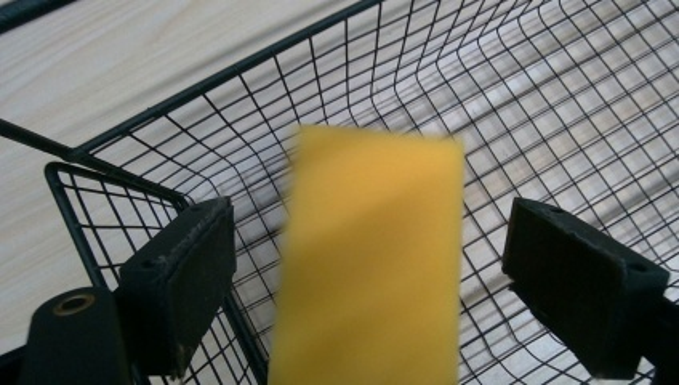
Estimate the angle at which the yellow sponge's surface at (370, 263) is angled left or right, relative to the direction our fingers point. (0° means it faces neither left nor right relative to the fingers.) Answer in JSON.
{"direction": "left", "degrees": 2}
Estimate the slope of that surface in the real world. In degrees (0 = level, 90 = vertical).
3°
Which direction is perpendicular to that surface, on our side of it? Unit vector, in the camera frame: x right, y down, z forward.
x=-0.03, y=-0.21, z=-0.98
